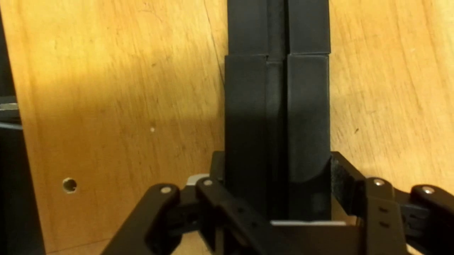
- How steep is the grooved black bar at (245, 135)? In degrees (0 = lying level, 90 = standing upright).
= 3°
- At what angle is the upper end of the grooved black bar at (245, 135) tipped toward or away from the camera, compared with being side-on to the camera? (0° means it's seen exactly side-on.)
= away by 5°
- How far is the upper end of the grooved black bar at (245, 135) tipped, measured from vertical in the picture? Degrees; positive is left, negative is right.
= 0
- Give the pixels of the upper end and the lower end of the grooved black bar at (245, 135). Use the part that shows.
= (245, 54) and (245, 216)
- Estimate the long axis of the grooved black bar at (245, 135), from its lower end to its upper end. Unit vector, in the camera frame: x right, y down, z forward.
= x=0.01, y=-0.99, z=0.10
